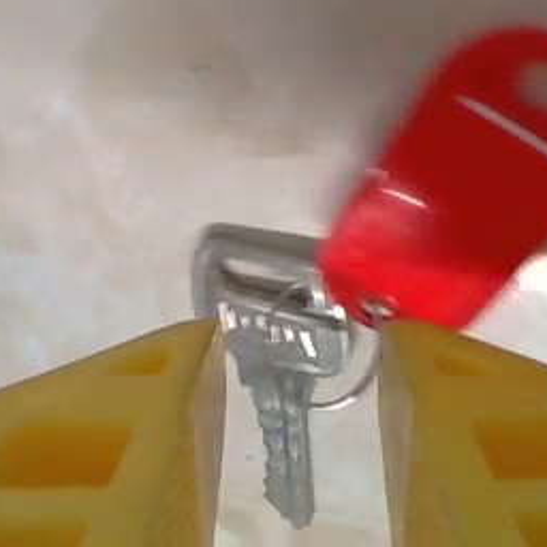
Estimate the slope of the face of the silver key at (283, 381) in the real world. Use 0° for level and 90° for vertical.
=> 2 degrees
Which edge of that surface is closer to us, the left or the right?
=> the right edge
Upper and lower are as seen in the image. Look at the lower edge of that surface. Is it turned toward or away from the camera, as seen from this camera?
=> away from the camera
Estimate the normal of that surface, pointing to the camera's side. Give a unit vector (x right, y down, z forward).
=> (-0.40, 0.58, -0.71)
